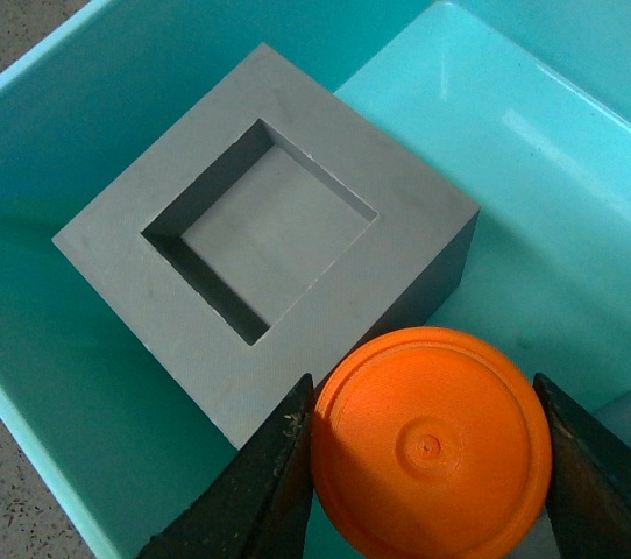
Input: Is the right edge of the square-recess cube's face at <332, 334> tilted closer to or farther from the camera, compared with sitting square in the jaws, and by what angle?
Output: 6° closer
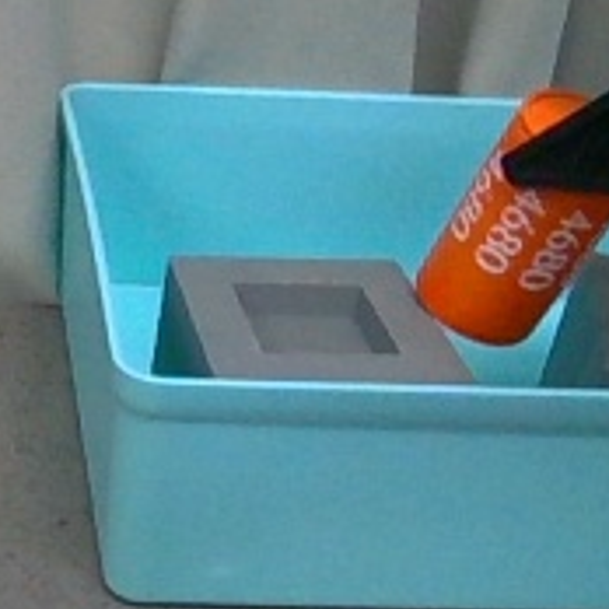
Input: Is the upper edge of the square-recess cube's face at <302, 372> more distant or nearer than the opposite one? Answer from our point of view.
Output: more distant
